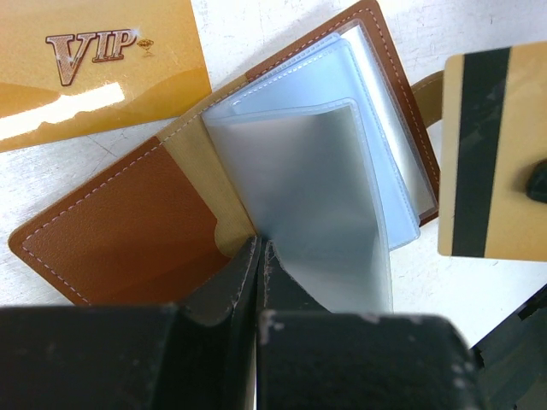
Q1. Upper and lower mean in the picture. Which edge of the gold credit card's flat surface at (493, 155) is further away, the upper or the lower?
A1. the lower edge

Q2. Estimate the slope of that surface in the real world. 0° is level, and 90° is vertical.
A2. 51 degrees

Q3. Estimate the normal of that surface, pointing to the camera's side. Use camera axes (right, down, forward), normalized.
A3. x=-0.31, y=0.54, z=-0.78

